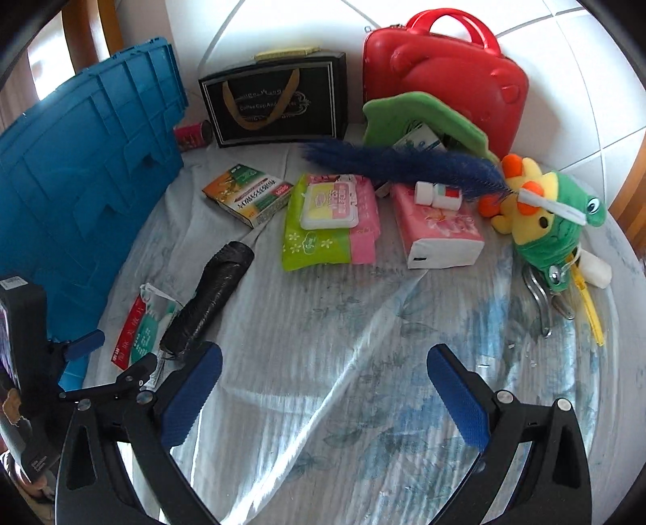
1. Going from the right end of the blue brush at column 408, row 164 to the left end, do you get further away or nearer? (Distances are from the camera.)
Further away
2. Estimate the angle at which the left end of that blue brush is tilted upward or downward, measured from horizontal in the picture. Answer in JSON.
{"direction": "up", "degrees": 8}
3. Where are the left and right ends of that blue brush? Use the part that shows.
column 303, row 158 and column 510, row 186
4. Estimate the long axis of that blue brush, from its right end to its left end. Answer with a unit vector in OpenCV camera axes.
(-0.71, -0.30, 0.64)
